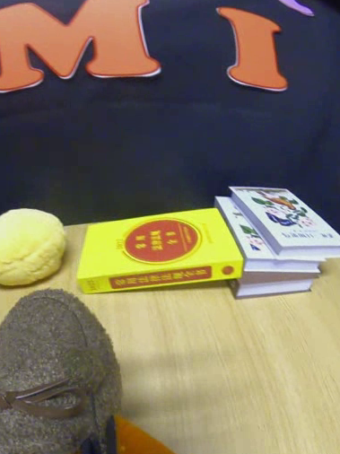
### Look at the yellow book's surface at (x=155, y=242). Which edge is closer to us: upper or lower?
The lower edge

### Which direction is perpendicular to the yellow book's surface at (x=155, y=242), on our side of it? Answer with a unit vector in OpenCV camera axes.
(-0.11, -0.84, -0.54)

